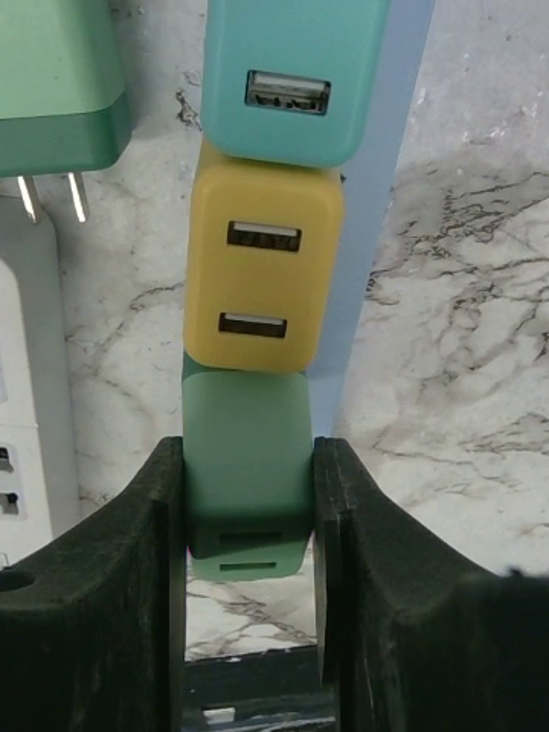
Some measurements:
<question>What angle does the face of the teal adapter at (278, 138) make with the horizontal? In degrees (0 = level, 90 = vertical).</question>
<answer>2°</answer>
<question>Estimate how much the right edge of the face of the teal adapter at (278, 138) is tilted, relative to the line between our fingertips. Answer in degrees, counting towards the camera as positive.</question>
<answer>1</answer>
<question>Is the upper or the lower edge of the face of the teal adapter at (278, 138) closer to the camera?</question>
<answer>upper</answer>
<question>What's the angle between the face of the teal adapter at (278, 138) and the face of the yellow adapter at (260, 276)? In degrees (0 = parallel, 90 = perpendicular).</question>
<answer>2°</answer>
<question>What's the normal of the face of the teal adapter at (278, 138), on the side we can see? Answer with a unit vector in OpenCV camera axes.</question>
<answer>x=-0.02, y=0.61, z=-0.79</answer>
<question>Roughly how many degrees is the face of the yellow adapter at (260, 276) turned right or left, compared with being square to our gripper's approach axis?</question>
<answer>0°</answer>
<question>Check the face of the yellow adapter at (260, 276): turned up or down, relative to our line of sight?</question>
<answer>down</answer>
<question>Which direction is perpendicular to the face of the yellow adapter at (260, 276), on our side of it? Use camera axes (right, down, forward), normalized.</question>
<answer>x=-0.01, y=0.58, z=-0.81</answer>
